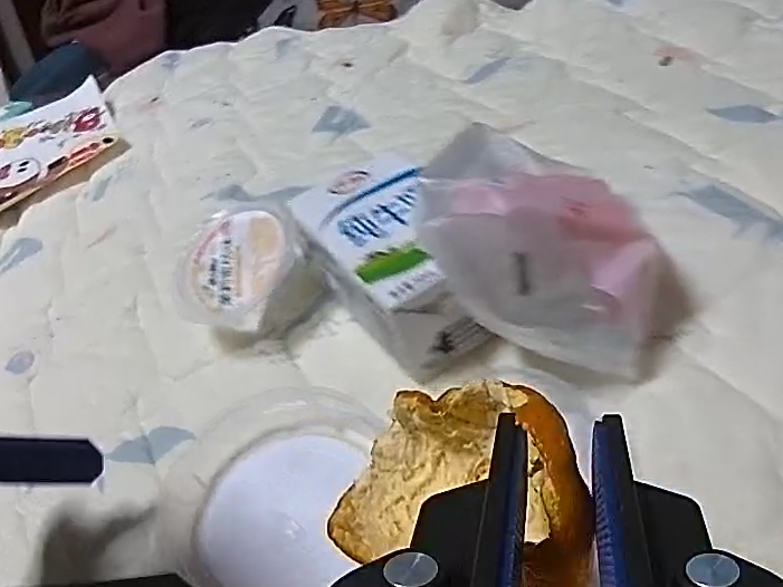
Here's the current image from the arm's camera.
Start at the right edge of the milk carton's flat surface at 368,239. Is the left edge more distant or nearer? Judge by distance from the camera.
more distant
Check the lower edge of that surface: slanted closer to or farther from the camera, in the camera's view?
closer to the camera
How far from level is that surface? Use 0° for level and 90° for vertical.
4 degrees
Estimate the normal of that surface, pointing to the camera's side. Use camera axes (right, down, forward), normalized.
x=-0.22, y=-0.76, z=-0.61
